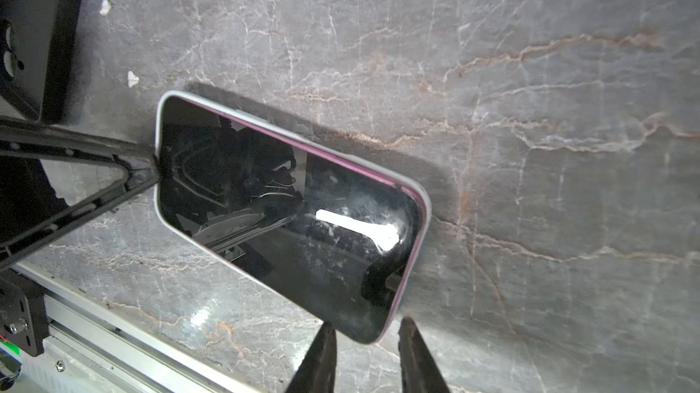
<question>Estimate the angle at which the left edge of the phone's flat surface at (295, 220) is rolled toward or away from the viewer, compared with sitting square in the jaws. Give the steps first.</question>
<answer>Normal (right, down, forward): [-0.37, 0.21, -0.91]
Line between the fingertips: [1.00, 0.00, -0.05]
Result: away from the viewer by 19°</answer>
